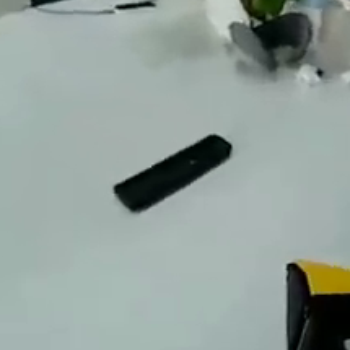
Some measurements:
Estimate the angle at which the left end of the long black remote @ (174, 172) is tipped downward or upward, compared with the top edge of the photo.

Down by 29°.

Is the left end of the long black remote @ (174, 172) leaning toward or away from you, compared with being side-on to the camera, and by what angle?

Toward by 30°.

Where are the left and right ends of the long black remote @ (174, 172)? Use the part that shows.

(120, 201) and (228, 141)

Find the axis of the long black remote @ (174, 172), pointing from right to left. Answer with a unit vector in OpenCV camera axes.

[-0.76, 0.43, -0.49]

